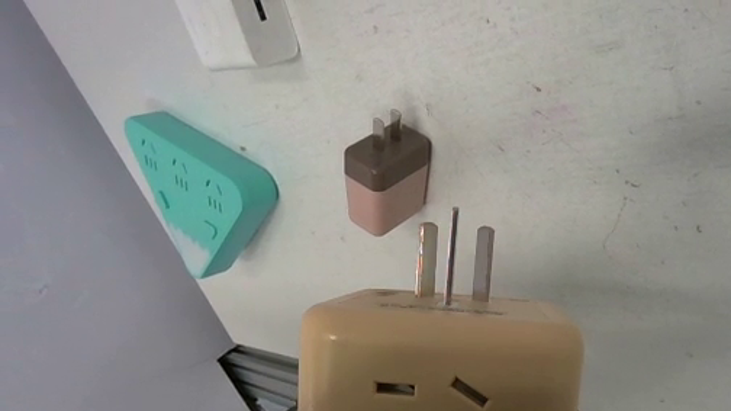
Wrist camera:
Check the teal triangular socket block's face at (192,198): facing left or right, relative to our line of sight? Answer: left
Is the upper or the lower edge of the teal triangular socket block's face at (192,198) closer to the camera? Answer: the upper edge
